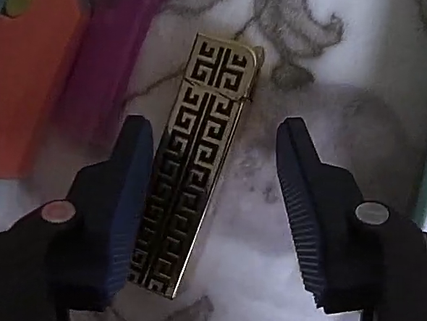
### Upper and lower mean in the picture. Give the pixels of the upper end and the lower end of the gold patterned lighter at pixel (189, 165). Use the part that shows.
(230, 36) and (148, 292)

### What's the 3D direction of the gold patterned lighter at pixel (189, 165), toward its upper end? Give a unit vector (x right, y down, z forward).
[0.30, -0.95, -0.08]

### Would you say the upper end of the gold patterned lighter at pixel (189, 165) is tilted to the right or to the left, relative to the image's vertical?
right

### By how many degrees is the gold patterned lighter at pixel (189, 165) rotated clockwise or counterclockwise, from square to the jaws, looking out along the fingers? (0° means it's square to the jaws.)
20 deg CW

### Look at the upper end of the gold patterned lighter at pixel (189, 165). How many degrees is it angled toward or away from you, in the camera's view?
7 deg toward

